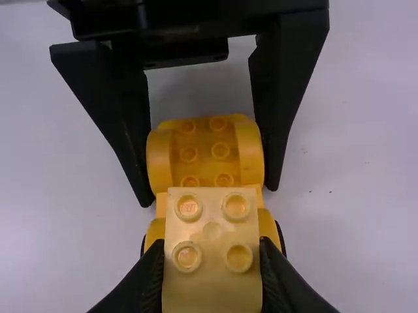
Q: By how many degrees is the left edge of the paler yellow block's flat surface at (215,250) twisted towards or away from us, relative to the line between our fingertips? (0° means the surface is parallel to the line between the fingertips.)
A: 0 degrees
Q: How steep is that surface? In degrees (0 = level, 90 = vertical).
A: 6 degrees
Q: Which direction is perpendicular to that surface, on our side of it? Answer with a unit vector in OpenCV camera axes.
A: x=-0.02, y=-0.33, z=-0.94
